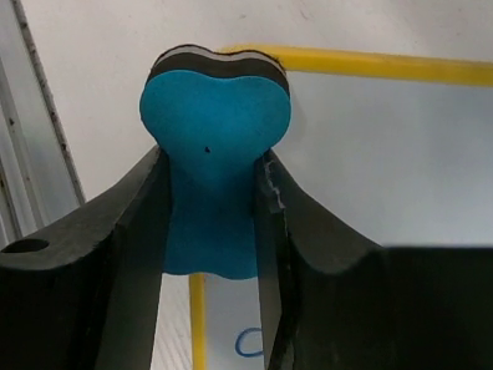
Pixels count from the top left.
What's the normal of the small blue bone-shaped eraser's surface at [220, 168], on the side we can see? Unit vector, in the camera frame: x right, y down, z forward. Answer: (0.03, 0.63, -0.77)
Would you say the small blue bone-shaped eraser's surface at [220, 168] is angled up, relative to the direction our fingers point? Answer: Yep.
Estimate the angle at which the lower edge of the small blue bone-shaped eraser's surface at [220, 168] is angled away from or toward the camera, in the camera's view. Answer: Away from the camera by 37 deg.
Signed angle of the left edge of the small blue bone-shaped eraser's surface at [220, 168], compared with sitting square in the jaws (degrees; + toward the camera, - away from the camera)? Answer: 1
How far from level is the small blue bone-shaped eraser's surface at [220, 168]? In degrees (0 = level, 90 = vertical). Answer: 52 deg.
